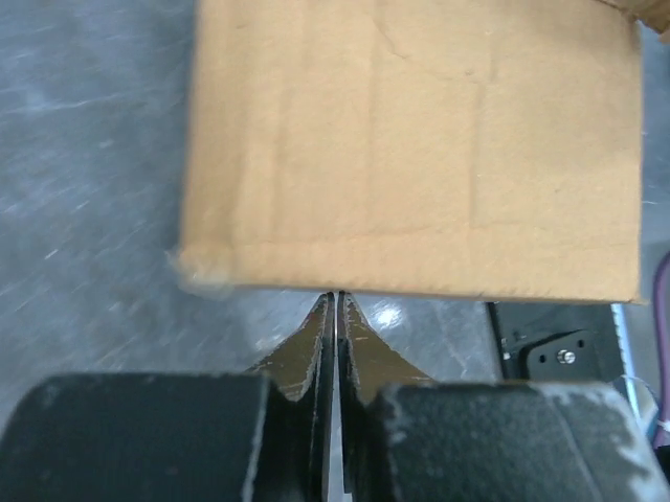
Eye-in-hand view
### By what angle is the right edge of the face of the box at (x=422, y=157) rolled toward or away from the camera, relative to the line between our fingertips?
Away by 20 degrees.

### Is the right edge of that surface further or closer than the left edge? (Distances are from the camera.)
Further.

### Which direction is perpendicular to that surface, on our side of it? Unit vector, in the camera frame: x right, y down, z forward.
[0.32, -0.05, -0.95]

